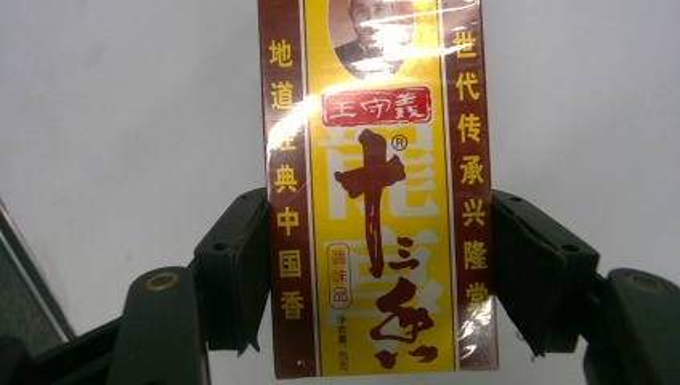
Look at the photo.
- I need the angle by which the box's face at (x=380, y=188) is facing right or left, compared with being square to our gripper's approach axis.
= Left by 1°
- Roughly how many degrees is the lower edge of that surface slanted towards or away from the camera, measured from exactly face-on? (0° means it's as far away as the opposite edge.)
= 0°
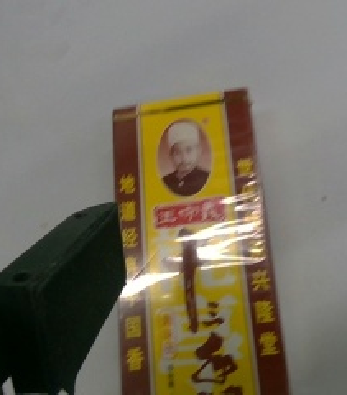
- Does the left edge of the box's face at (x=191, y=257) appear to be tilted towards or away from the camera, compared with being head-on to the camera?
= Away
